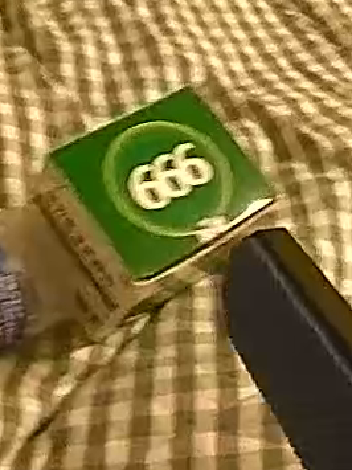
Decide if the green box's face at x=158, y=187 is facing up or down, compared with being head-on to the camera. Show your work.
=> Normal (right, down, forward): [0.31, -0.43, -0.85]
Result: up
